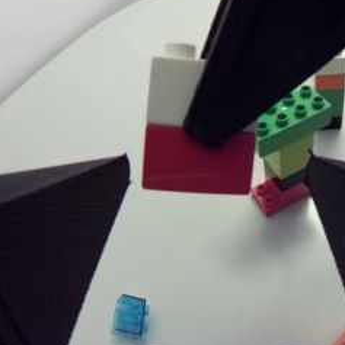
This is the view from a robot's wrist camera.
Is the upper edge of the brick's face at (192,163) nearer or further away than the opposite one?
Nearer
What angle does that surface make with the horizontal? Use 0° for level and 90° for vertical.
58 degrees
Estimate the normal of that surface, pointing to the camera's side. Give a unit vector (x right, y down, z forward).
x=-0.02, y=0.32, z=-0.95
